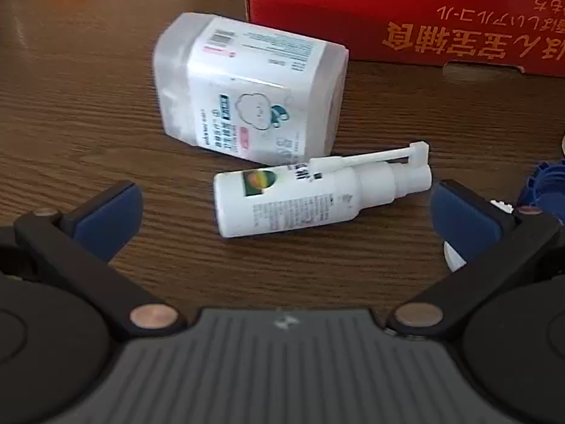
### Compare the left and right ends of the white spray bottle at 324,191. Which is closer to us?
Left

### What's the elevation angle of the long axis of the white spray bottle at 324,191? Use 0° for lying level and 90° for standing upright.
0 degrees

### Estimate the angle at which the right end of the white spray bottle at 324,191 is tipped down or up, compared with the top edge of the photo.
Up by 13 degrees

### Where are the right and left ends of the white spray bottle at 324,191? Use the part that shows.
432,163 and 215,214

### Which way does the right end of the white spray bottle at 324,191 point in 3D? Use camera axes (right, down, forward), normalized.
[0.96, -0.22, 0.17]

